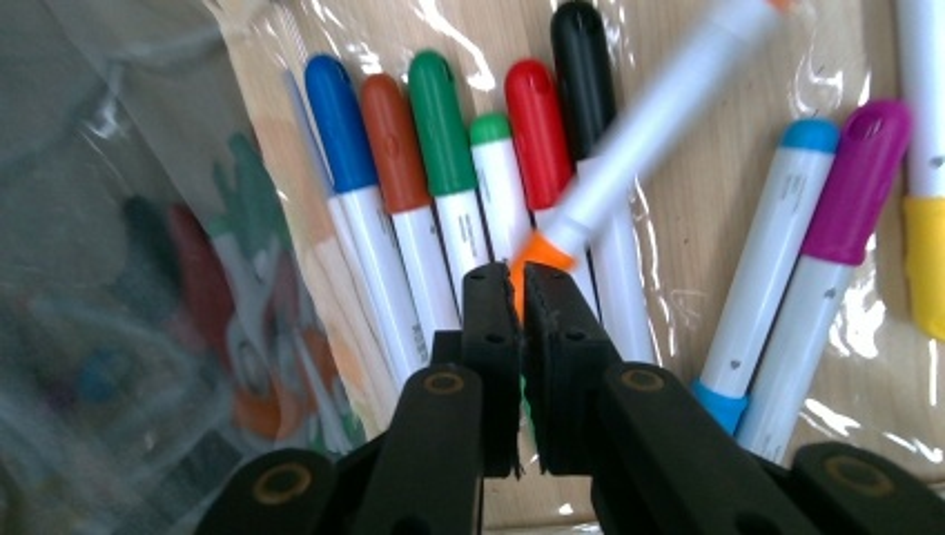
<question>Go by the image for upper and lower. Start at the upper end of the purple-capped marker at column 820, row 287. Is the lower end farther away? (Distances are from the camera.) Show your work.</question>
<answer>Ends: lower column 756, row 452; upper column 893, row 101
Axis, upper to lower (right, down, forward): x=-0.14, y=0.94, z=0.30
Result: yes</answer>
